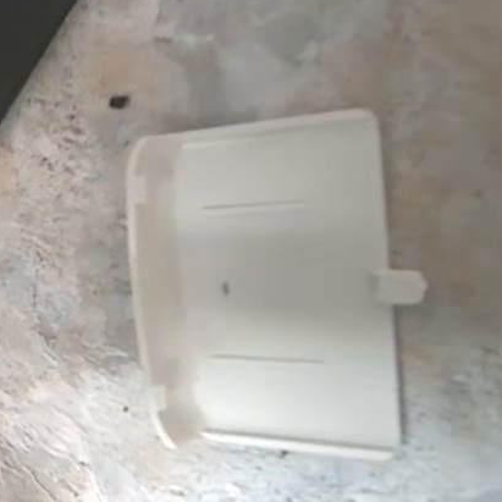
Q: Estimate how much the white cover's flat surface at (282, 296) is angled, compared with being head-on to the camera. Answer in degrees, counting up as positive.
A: -12
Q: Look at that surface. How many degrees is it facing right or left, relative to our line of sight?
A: 14 degrees left
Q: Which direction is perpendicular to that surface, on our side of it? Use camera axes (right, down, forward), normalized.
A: x=-0.26, y=0.16, z=-0.95
